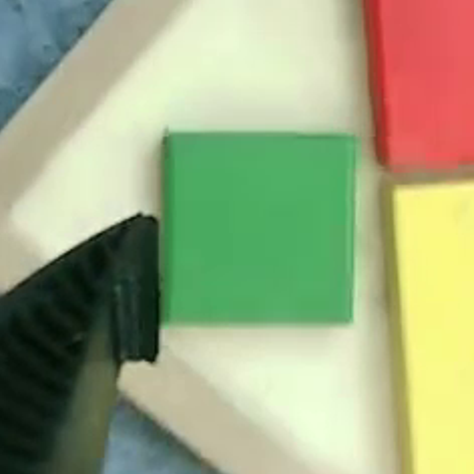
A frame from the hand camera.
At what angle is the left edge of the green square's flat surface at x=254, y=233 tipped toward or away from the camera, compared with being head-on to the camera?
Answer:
toward by 6°
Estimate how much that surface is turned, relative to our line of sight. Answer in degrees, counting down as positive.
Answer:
10
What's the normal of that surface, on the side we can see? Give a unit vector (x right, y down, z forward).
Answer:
[0.08, 0.18, -0.98]
